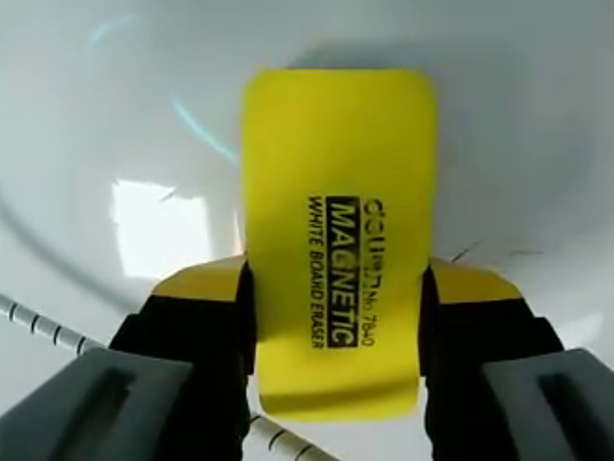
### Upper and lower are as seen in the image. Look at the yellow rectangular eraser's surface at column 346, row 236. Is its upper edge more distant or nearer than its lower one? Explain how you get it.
Normal (right, down, forward): x=-0.05, y=0.26, z=-0.96
Result: Nearer

